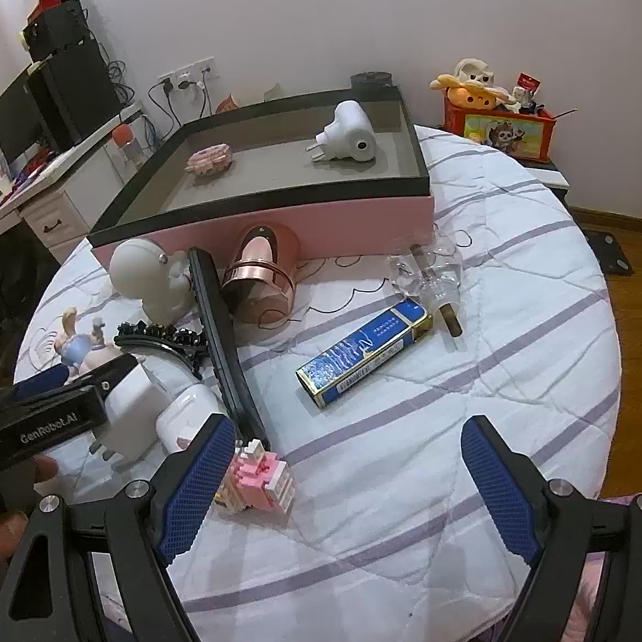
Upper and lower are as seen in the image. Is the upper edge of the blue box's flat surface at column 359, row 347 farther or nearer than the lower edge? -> Farther
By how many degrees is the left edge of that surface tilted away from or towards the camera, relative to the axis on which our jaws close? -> 5 degrees away
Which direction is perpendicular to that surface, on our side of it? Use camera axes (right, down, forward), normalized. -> [-0.14, -0.57, -0.81]
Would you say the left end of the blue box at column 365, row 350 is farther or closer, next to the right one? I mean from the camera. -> Closer
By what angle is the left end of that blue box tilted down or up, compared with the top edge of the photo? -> 36 degrees down
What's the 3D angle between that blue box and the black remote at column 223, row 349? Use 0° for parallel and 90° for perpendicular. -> 78 degrees
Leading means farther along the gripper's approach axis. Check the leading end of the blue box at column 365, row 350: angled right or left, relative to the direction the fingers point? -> Right
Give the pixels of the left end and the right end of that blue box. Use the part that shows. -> column 306, row 393 and column 424, row 306
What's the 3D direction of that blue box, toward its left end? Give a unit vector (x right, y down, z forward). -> [-0.81, 0.54, -0.23]
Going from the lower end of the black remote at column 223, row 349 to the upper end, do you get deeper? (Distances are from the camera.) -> Yep
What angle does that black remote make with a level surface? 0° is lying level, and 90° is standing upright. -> 1 degree
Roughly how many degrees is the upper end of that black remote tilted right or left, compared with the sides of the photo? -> 17 degrees left
